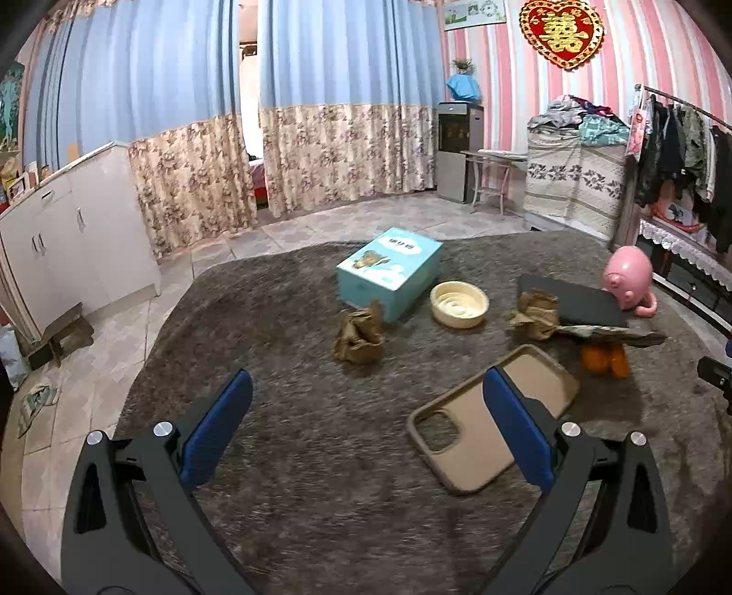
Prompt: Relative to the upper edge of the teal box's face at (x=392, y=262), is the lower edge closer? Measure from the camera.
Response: yep

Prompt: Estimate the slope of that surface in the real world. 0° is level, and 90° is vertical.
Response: 7°

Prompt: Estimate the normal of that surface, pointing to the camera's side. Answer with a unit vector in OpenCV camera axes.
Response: x=0.00, y=-0.75, z=-0.67

